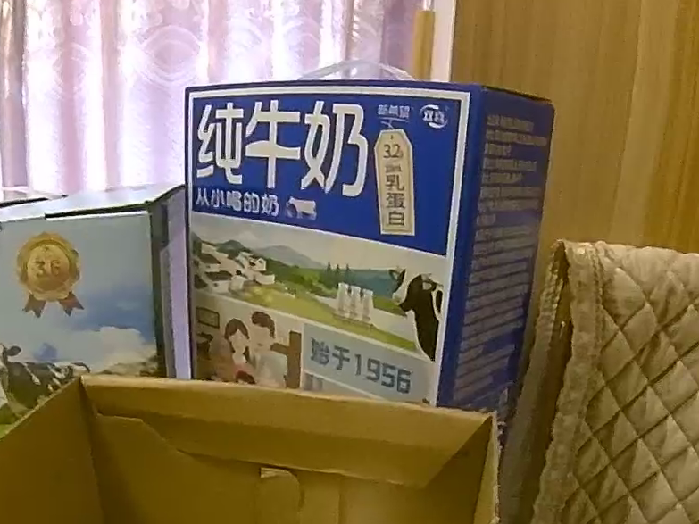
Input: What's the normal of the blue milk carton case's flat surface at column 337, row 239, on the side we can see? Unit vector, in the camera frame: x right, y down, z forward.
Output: [-0.63, 0.13, -0.77]
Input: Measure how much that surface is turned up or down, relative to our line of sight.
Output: Down by 8°.
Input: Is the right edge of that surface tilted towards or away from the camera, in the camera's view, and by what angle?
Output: Towards by 40°.
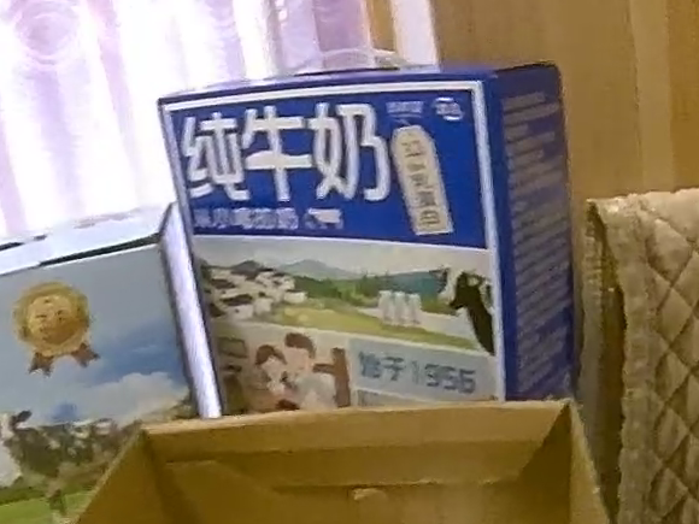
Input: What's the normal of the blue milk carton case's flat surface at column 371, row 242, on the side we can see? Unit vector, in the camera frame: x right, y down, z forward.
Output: [-0.55, 0.26, -0.79]
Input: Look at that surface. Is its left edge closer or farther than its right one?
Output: Farther.
